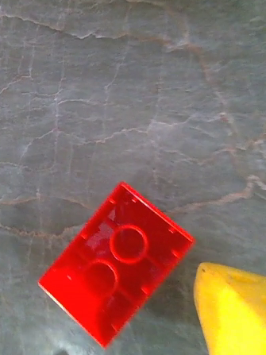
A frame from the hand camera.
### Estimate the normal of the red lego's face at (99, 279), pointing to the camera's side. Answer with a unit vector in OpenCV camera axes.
(-0.06, -0.13, -0.99)

